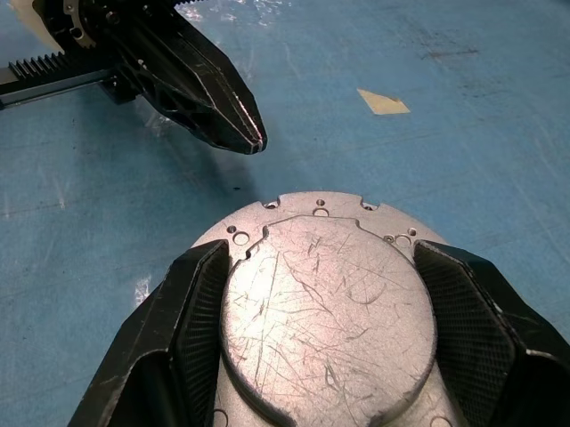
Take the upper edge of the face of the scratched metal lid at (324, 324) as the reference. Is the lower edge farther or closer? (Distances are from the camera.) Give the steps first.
Normal (right, down, forward): (0.00, -0.68, -0.73)
Result: Closer.

